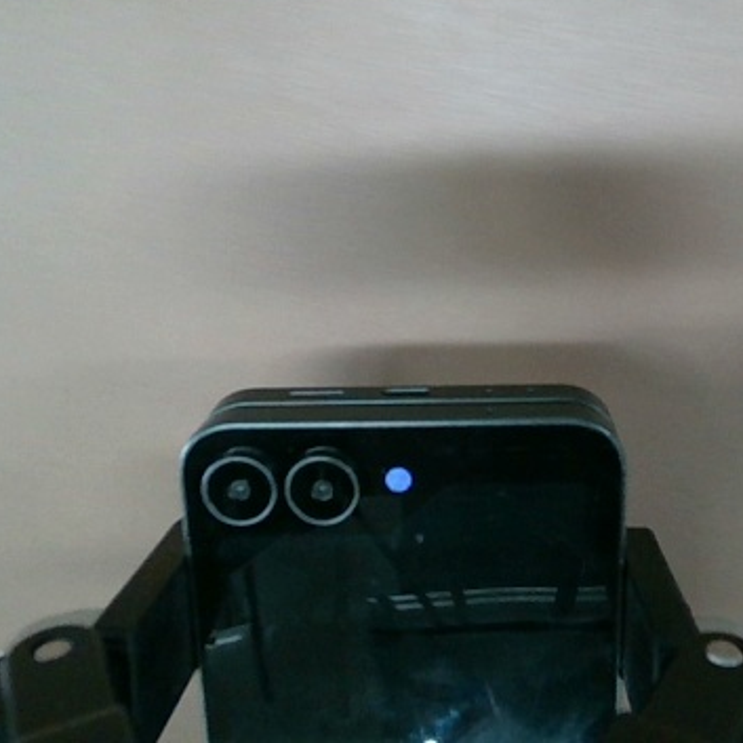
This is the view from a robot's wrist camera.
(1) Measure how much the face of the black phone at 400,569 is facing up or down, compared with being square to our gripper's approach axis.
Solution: 5° down
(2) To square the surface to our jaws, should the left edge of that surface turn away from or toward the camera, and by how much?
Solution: Turn it 1° away from the camera
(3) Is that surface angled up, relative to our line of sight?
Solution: Nope
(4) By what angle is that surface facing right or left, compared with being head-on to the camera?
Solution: 4° left
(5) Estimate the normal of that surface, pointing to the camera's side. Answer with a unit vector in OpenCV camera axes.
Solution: [-0.10, 0.32, -0.94]
